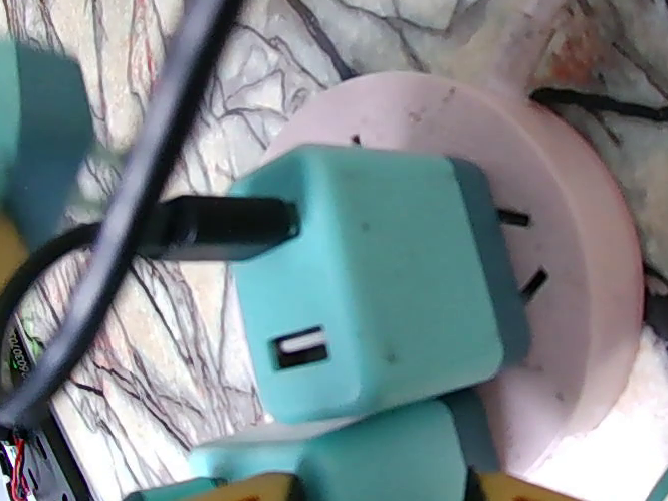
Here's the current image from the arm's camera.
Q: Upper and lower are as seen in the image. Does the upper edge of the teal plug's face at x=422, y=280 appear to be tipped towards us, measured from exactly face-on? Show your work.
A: Normal (right, down, forward): [0.67, -0.20, -0.72]
Result: nope
